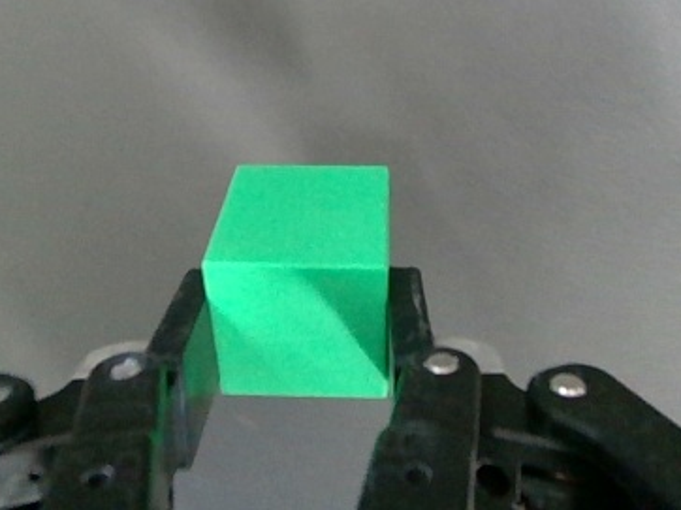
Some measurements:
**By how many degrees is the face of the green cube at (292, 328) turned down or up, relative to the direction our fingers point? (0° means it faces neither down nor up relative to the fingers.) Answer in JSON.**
{"direction": "down", "degrees": 15}

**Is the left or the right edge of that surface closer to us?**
the right edge

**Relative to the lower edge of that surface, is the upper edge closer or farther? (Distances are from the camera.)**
closer

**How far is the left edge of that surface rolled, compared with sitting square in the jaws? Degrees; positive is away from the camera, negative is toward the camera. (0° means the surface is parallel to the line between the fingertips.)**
4

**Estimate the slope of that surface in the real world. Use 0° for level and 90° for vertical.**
7 degrees

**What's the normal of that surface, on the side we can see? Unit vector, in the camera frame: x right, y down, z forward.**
[-0.07, 0.57, -0.82]

